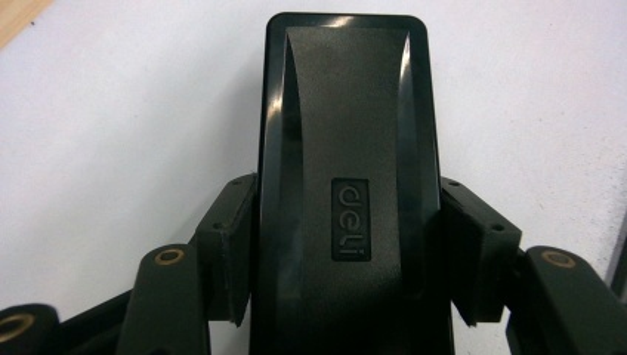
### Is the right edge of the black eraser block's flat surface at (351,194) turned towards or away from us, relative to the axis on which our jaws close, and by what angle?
3 deg away.

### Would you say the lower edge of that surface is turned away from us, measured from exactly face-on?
No.

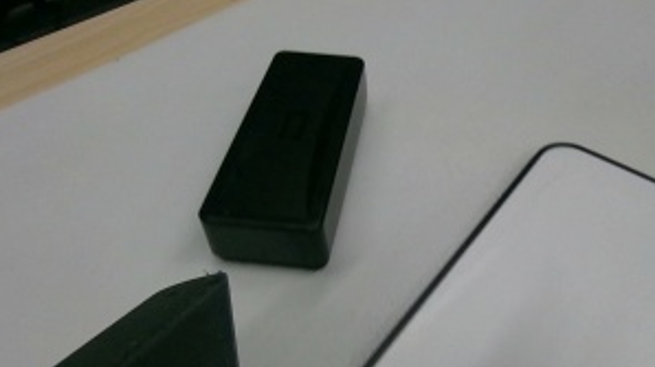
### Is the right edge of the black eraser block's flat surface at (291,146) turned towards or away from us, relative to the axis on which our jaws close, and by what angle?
4 deg away.

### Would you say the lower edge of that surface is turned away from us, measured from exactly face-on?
No.

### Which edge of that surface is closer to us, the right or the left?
Right.

